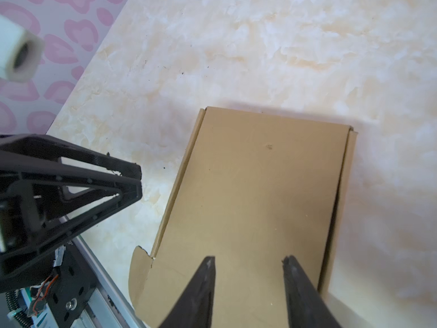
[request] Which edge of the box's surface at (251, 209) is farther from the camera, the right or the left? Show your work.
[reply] Normal (right, down, forward): (-0.45, -0.24, -0.86)
Result: Left.
